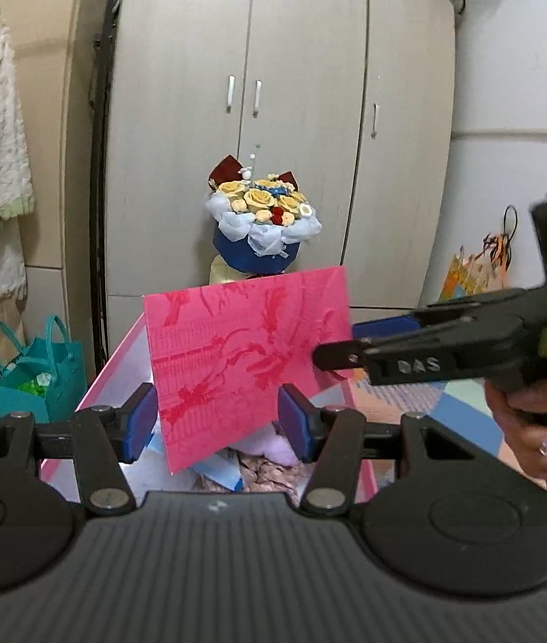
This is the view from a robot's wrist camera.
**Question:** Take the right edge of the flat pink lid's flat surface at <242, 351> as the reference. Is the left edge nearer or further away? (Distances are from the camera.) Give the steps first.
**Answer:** Normal (right, down, forward): [0.66, -0.07, -0.75]
Result: Nearer

